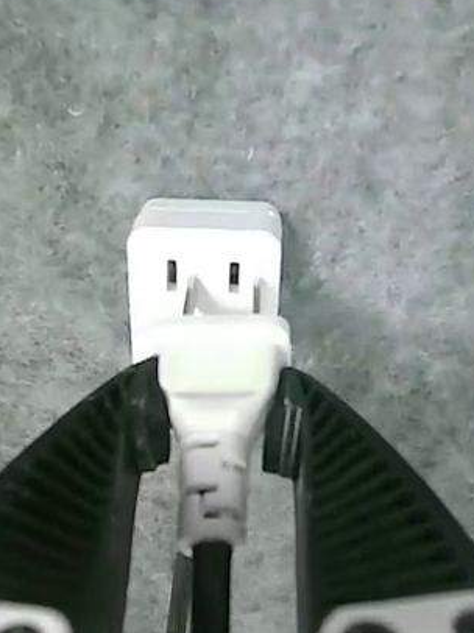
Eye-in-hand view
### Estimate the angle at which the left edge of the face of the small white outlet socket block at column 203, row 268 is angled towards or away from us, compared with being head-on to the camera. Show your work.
Normal (right, down, forward): [-0.05, 0.43, -0.90]
Result: away from us by 6°

